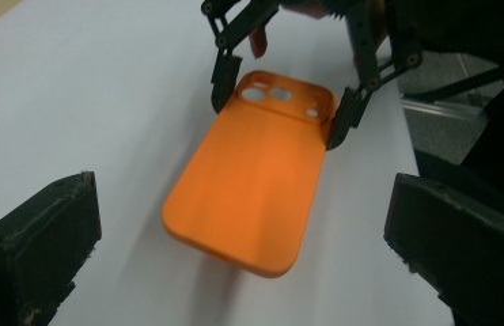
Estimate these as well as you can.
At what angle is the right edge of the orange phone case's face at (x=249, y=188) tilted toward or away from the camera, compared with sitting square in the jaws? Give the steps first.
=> Normal (right, down, forward): x=0.14, y=-0.60, z=-0.79
Line between the fingertips: x=0.99, y=0.00, z=0.12
Result: away by 2 degrees
